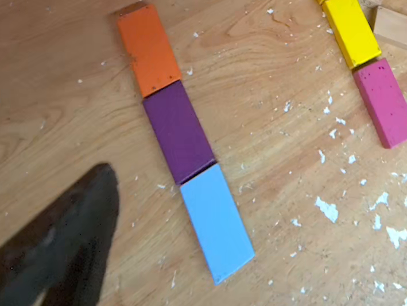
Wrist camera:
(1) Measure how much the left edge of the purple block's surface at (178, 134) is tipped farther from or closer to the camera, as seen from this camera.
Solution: 6° farther
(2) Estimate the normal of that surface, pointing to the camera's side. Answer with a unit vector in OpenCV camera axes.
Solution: [-0.05, 0.00, -1.00]
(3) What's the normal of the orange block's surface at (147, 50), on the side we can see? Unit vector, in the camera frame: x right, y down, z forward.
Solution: [-0.03, 0.00, -1.00]
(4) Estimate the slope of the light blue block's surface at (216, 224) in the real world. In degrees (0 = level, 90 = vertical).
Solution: 1°
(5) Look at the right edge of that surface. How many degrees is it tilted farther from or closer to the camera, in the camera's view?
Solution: 1° closer
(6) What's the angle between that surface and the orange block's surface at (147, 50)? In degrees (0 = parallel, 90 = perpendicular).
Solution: 2°
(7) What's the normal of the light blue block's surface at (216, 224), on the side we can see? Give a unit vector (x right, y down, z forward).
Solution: [-0.06, 0.02, -1.00]
